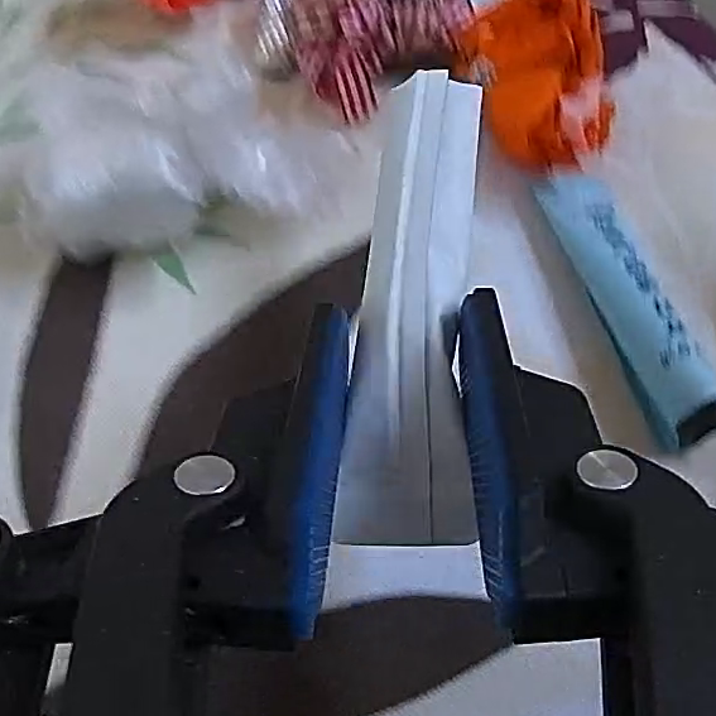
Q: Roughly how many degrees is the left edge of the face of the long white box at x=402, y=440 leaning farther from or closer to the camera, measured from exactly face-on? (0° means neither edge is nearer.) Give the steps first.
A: Normal (right, down, forward): [-0.08, -0.33, -0.94]
Result: 2 degrees farther
